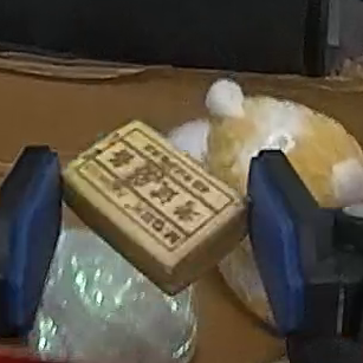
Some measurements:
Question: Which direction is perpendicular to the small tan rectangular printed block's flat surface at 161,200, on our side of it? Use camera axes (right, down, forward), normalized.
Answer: x=0.03, y=-0.62, z=-0.79

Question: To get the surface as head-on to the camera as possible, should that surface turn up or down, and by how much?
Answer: turn it 37° down

